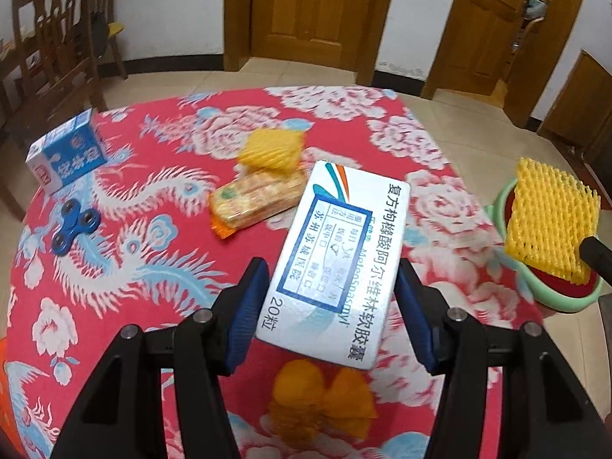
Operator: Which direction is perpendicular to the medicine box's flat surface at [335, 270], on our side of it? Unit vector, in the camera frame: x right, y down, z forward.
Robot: x=-0.05, y=-0.36, z=-0.93
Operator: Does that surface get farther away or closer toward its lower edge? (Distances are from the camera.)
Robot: closer
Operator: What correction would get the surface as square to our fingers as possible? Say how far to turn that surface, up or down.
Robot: turn it 44° down
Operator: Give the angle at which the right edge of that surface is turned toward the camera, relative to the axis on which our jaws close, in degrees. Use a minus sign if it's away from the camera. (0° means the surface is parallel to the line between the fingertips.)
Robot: -2
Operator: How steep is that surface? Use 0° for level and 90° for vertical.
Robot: 13°
